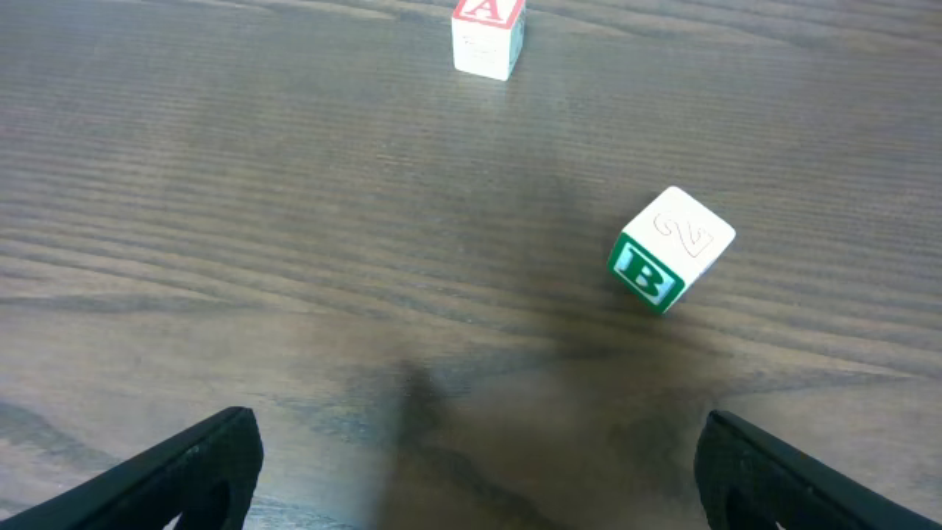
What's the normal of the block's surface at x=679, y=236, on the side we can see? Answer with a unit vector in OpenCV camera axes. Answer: [-0.04, -0.42, -0.91]
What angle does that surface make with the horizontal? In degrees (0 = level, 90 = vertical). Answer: 2°
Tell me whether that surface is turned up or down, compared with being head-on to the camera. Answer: Up
